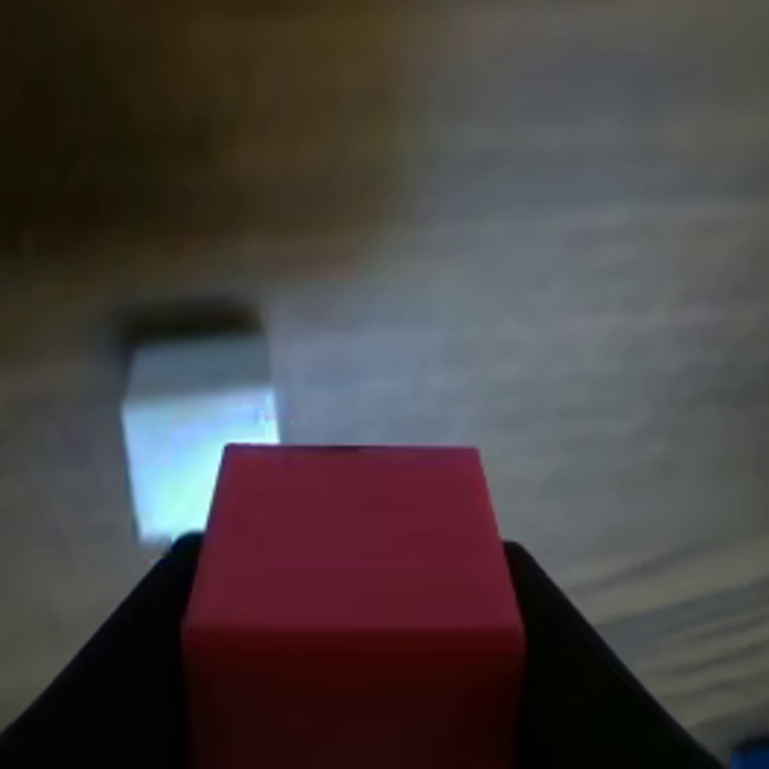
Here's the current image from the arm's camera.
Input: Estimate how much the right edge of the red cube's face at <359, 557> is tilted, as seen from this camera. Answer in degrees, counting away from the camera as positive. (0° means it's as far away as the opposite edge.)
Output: 3
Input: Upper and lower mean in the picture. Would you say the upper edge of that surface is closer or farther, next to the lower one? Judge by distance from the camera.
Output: farther
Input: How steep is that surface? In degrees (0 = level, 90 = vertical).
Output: 81°
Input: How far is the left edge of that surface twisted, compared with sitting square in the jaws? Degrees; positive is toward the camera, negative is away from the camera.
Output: 2
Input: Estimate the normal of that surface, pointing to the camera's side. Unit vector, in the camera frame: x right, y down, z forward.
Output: [0.05, -0.86, -0.51]
